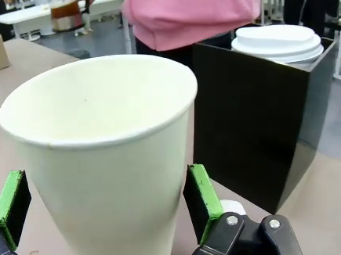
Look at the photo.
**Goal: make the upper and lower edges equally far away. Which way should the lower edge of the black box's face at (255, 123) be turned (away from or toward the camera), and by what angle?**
Turn it 27 degrees toward the camera

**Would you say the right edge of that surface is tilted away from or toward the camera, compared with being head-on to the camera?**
Toward the camera

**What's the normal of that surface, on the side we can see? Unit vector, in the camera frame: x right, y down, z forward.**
(-0.70, 0.40, -0.59)

